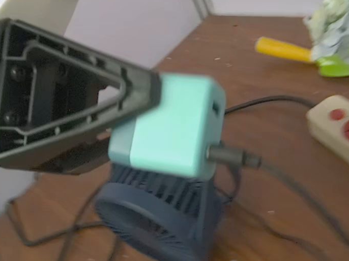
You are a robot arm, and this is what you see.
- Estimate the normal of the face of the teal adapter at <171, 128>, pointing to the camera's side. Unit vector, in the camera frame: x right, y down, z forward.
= (-0.34, -0.20, -0.92)
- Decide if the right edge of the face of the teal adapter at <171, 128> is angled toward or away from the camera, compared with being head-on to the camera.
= Toward.
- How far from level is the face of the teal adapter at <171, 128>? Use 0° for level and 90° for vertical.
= 37 deg.
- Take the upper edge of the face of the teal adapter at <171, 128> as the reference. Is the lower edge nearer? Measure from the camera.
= Yes.
